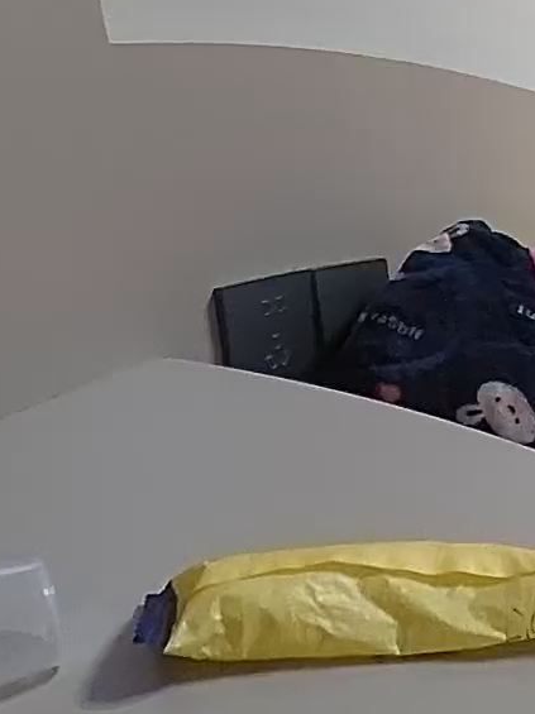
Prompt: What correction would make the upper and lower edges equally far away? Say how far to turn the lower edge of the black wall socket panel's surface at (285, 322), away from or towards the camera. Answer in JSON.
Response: {"turn": "towards", "degrees": 4}

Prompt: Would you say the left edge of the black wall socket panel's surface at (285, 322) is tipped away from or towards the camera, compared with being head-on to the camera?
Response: towards

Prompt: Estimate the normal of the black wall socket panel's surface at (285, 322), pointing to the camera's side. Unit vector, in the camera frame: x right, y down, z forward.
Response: x=0.66, y=0.08, z=-0.75

